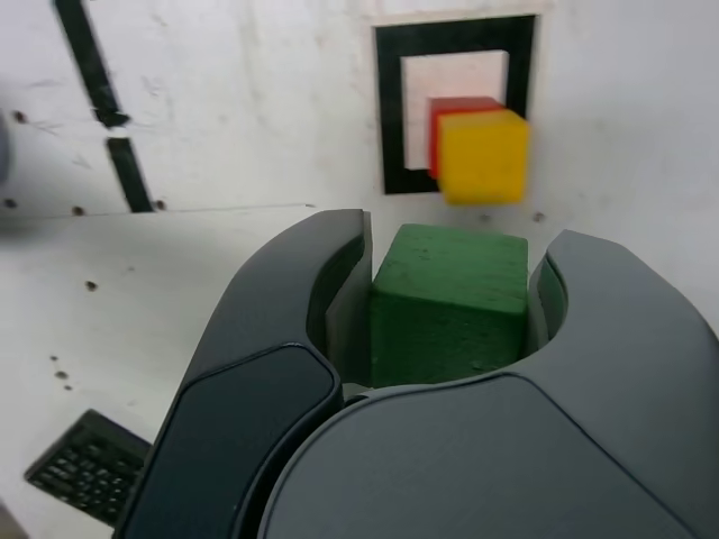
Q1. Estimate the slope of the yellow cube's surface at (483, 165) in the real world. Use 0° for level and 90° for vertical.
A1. 2 degrees.

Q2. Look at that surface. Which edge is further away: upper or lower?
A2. Lower.

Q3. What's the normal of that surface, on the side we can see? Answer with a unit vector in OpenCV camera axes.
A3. (-0.08, 0.46, -0.89)

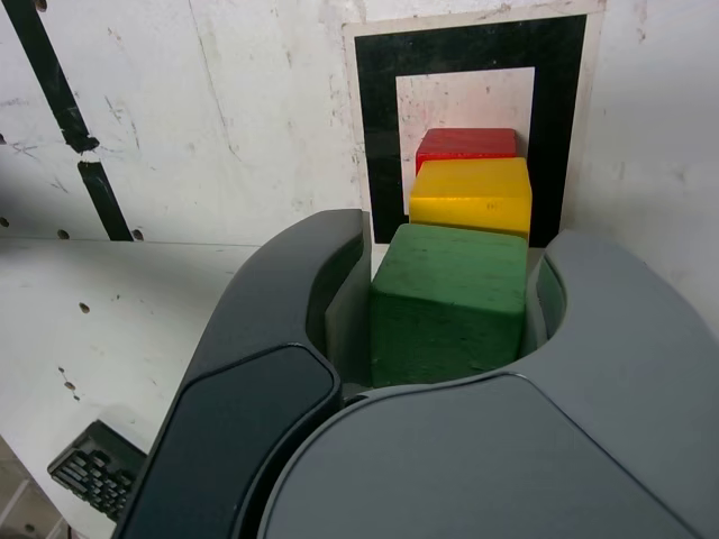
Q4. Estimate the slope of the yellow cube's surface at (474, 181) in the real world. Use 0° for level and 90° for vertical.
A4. 88 degrees.

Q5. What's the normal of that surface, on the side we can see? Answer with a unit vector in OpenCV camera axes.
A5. (-0.10, -0.85, -0.52)

